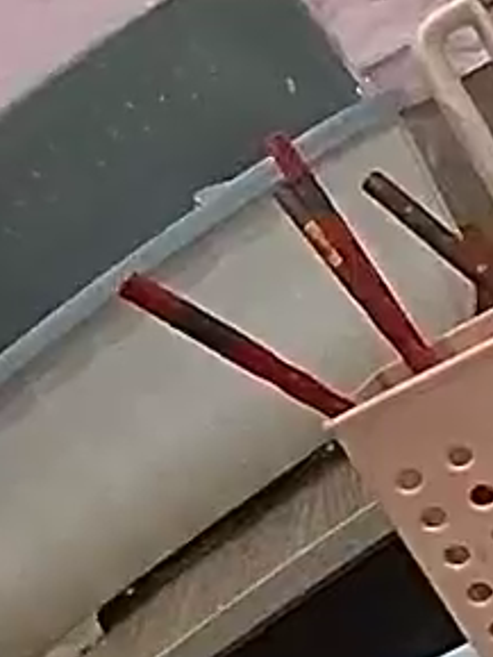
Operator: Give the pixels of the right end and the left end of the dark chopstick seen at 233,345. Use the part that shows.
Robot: 345,412 and 122,281
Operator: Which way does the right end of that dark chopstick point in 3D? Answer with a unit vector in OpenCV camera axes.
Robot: [0.84, 0.53, 0.09]
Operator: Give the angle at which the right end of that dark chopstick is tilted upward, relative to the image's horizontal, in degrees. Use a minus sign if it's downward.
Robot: -30
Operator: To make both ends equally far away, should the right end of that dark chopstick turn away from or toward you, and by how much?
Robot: turn it 5° toward me
